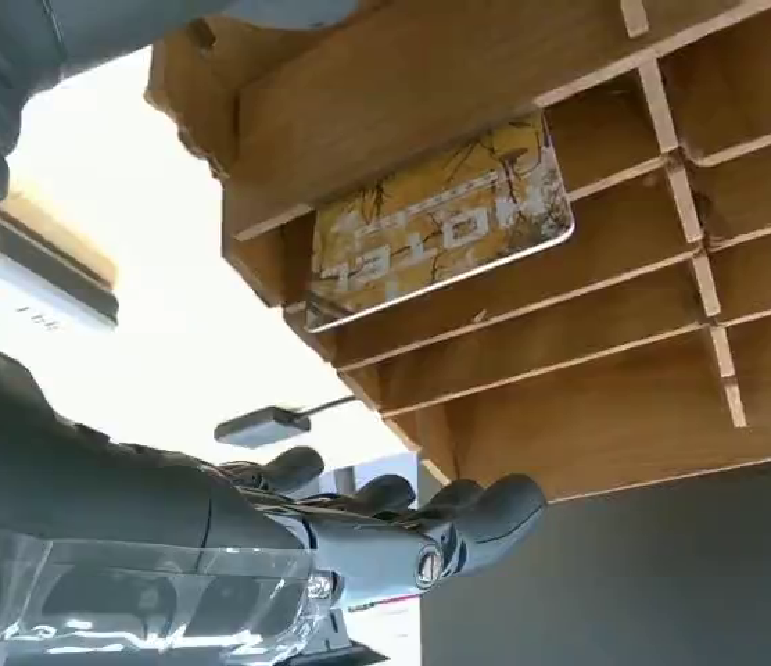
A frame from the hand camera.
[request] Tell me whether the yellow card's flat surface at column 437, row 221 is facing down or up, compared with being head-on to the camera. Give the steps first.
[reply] Normal (right, down, forward): [-0.49, -0.55, -0.67]
Result: up
